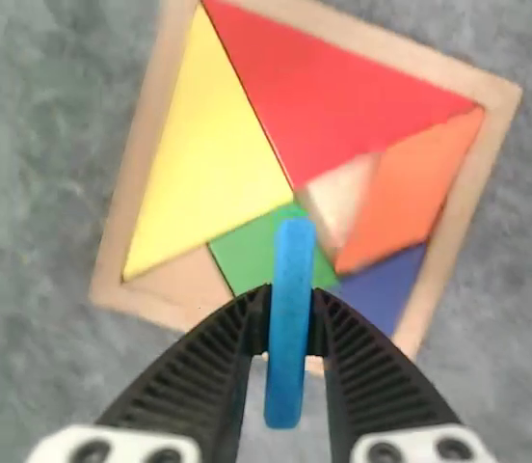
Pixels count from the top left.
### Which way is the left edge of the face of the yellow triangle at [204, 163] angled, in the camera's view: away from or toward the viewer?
away

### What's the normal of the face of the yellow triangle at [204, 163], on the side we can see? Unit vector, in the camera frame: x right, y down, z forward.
(-0.12, 0.14, -0.98)

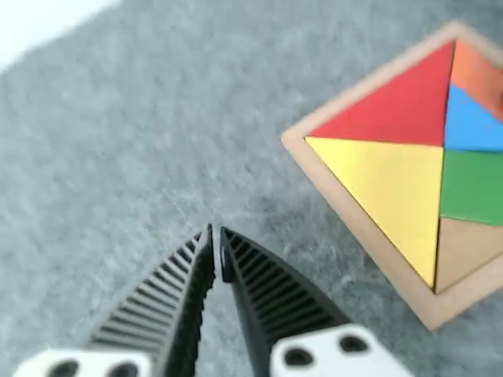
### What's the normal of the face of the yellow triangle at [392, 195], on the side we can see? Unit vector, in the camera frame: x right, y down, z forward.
(-0.31, -0.42, -0.85)

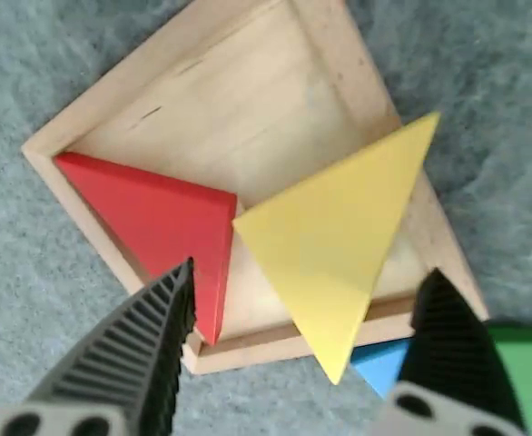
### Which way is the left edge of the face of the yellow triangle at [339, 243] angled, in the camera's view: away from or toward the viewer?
away

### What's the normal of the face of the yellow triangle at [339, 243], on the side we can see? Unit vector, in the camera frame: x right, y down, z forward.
(-0.31, 0.43, -0.85)

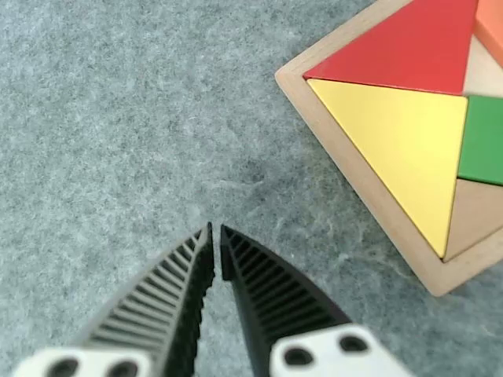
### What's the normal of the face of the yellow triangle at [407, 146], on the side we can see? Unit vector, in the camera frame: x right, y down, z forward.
(-0.22, -0.17, -0.96)

